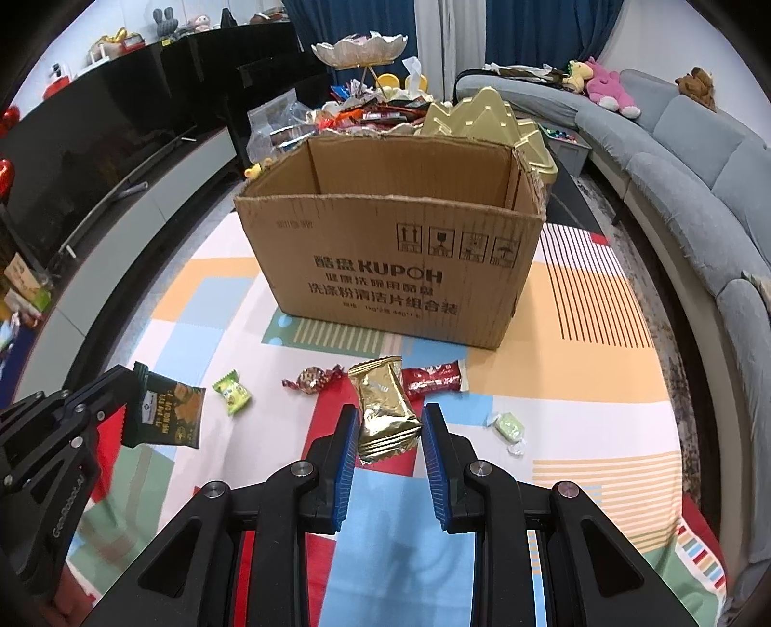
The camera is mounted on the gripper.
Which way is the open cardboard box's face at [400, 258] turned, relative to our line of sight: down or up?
Down
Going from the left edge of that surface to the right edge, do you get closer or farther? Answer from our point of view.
Closer
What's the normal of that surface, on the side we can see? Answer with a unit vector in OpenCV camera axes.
[-0.26, 0.77, -0.58]
